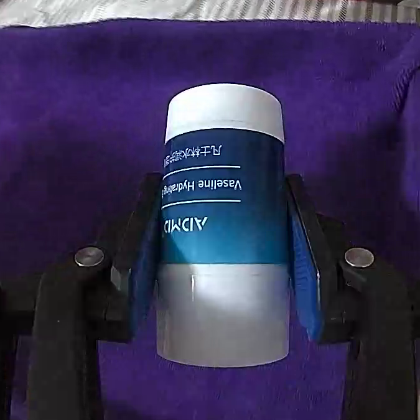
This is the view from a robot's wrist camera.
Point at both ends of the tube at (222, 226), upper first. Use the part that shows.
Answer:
(219, 83) and (225, 368)
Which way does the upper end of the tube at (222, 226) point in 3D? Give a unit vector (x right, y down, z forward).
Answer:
[-0.01, -0.99, 0.17]
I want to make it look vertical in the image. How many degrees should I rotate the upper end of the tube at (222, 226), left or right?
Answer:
Turn it 1 degree right
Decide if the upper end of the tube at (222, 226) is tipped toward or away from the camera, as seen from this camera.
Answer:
Away from the camera
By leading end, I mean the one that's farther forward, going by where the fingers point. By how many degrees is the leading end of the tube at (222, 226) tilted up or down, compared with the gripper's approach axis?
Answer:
47 degrees up
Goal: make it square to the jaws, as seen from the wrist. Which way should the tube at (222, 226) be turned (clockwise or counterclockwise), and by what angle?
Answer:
Turn it 2 degrees clockwise
